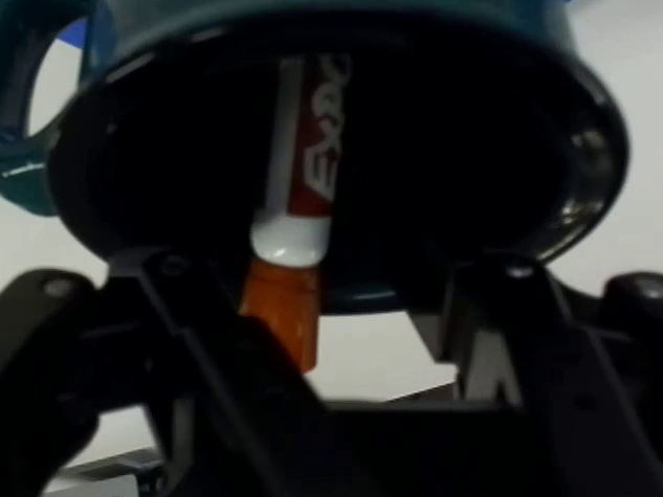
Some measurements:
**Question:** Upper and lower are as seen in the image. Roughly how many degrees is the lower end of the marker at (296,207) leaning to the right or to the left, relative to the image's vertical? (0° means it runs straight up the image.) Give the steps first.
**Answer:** Ends: lower (274,366); upper (317,52)
Result: To the left by 8 degrees

